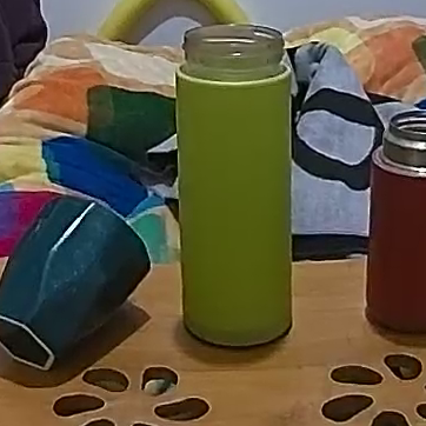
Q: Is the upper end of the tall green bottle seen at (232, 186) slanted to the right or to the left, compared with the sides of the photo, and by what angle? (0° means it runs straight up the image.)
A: 1° left
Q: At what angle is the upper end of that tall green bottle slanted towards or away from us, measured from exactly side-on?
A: 24° towards
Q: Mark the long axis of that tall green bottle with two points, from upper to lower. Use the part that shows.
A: (231, 25) and (235, 346)
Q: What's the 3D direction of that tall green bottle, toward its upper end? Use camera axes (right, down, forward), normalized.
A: (-0.01, -0.90, -0.43)
